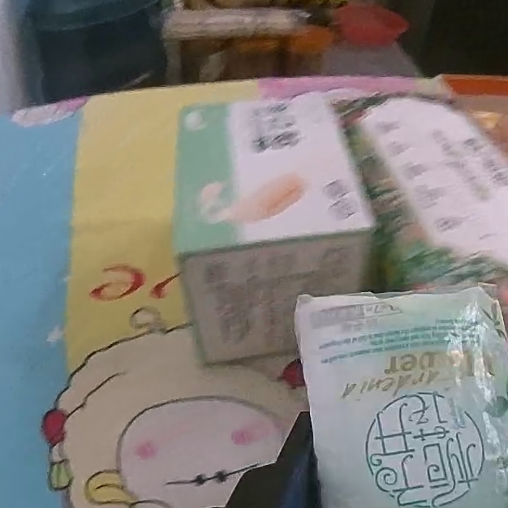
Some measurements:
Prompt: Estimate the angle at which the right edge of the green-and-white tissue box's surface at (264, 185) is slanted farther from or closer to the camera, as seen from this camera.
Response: 4° closer to the camera

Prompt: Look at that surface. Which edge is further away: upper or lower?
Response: the upper edge

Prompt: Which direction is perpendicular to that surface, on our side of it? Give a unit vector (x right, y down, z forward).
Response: [-0.07, -0.66, -0.75]

